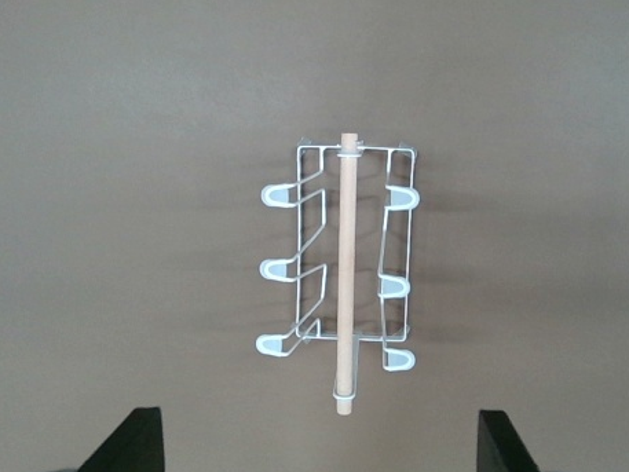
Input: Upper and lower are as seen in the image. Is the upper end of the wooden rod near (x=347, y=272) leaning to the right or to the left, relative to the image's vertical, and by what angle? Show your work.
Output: Ends: upper (x=349, y=134); lower (x=344, y=414)
Result: To the right by 1°.
